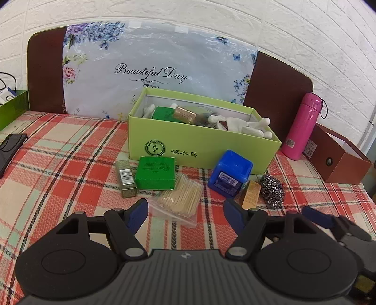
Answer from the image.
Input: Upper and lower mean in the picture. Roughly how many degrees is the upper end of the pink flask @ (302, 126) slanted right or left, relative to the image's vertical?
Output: 23 degrees right.
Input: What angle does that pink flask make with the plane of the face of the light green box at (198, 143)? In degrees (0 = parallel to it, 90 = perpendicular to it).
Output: 13 degrees.
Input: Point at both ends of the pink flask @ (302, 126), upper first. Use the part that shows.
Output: (314, 94) and (288, 157)
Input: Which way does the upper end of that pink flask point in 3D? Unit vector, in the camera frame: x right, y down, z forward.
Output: [0.29, -0.87, -0.39]
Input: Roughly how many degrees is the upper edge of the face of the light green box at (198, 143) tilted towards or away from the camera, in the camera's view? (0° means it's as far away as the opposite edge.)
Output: 36 degrees towards.
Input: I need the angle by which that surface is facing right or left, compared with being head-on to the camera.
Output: 6 degrees right.
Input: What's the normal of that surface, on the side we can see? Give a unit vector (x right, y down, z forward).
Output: [0.04, 0.63, -0.78]
